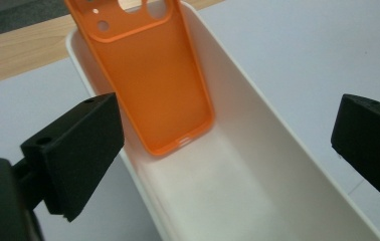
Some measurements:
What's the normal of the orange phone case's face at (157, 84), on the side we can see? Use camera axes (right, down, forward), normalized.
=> x=0.39, y=0.35, z=-0.85
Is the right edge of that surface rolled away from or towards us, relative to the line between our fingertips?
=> Away.
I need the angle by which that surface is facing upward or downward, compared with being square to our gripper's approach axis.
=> 6° down.
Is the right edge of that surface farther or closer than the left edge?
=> Farther.
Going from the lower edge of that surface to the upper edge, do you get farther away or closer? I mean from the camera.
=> Closer.
